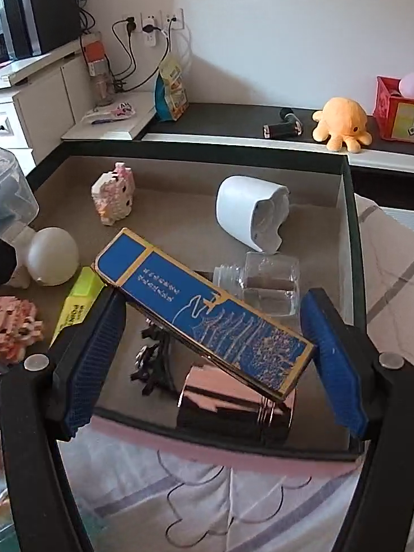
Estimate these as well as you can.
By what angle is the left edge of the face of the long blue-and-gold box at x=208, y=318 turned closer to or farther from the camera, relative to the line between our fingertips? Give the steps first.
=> Normal (right, down, forward): [-0.04, -0.53, -0.85]
Line between the fingertips: [1.00, 0.00, -0.01]
Result: 2° farther from the camera
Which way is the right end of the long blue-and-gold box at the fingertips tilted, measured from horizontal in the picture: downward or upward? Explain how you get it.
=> Ends: right x=300, y=382; left x=108, y=242
Result: Downward
